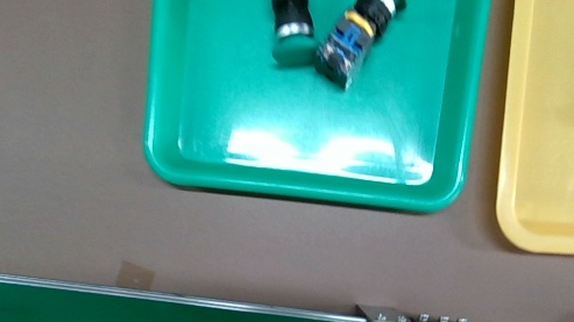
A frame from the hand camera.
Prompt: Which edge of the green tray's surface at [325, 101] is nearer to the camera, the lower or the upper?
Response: Lower.

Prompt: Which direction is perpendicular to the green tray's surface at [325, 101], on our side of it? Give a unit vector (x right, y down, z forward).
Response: (-0.05, -0.15, -0.99)

